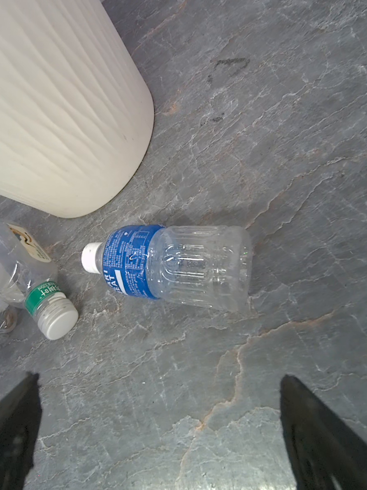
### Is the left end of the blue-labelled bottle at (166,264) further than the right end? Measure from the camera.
yep

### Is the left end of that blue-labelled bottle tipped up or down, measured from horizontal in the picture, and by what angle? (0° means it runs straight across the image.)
up by 2°

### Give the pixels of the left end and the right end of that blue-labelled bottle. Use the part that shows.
(81,260) and (252,267)

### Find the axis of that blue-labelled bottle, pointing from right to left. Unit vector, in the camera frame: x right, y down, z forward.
x=-0.92, y=0.00, z=0.38

